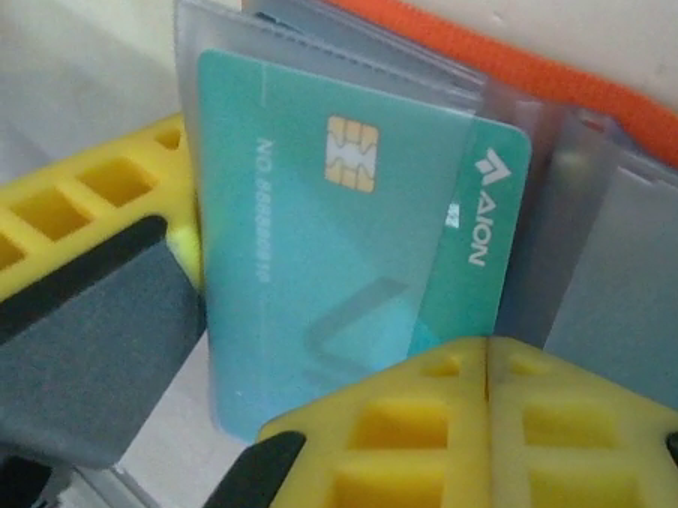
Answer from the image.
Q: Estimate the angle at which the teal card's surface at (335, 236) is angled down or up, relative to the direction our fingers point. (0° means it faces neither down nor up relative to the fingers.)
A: 3 degrees up
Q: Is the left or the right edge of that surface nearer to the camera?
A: right
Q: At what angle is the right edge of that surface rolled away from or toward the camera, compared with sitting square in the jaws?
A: 12 degrees toward
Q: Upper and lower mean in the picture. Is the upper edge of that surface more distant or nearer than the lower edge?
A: nearer
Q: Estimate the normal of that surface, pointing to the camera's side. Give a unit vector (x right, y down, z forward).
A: x=-0.40, y=0.53, z=-0.75
